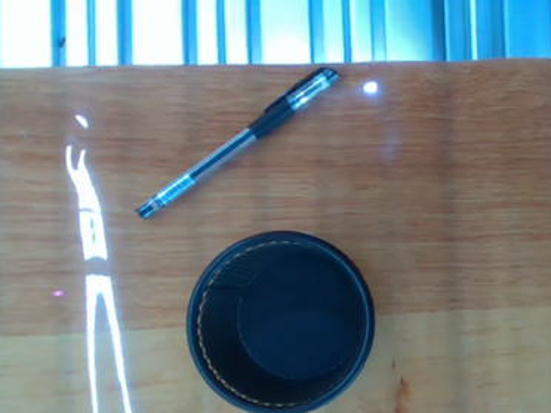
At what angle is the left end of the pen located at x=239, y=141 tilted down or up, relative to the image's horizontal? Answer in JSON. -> {"direction": "down", "degrees": 37}
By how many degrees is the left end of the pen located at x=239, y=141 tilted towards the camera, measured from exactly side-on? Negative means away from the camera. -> -1
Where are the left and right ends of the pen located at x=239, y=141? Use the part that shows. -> x=140, y=216 and x=334, y=69
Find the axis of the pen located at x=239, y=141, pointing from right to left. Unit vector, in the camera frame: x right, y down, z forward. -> [-0.78, 0.62, 0.03]
